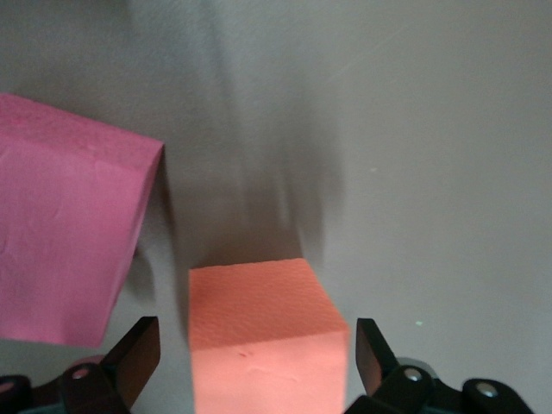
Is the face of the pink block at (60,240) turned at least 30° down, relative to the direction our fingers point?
Nope.

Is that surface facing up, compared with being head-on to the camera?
Nope.

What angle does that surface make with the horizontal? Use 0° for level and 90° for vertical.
0°.

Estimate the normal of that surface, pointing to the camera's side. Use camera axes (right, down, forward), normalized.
x=0.23, y=0.30, z=-0.93

